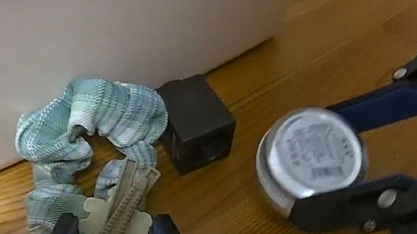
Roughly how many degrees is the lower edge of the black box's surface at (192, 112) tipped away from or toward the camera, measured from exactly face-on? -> toward by 42 degrees
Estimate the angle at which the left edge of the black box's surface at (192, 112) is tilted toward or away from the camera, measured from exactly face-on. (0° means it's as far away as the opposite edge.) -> toward by 5 degrees
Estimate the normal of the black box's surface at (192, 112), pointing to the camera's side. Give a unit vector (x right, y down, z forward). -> (0.10, -0.66, -0.75)
